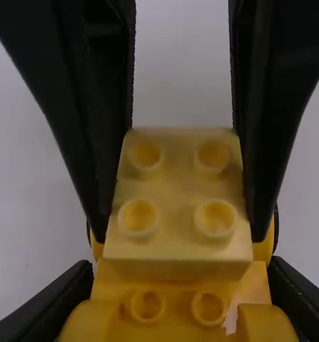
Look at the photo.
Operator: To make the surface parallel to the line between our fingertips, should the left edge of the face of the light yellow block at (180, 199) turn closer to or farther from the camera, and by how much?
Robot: turn it 2 deg farther from the camera
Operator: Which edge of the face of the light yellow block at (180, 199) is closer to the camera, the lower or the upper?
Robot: lower
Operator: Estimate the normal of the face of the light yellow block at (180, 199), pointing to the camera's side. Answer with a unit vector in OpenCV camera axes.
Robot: [-0.02, -0.42, -0.91]
